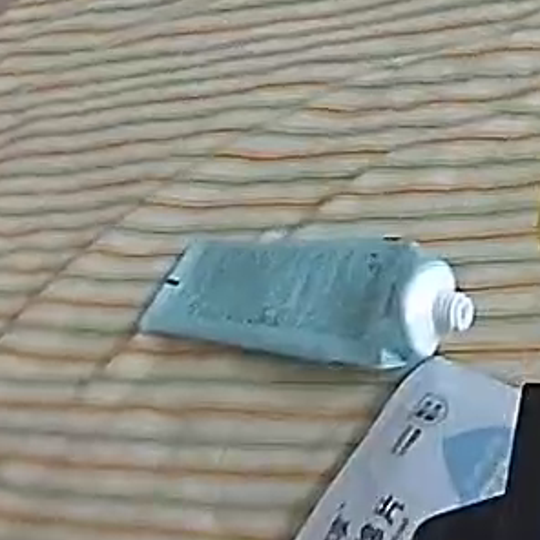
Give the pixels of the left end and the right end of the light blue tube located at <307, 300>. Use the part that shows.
<142, 288> and <473, 310>
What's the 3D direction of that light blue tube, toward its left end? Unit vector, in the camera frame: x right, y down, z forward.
(-0.68, -0.02, 0.73)
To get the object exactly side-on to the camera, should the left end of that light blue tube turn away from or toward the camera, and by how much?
turn it toward the camera by 46°
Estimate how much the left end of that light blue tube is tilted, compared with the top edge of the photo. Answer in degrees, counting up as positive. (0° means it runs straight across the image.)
4
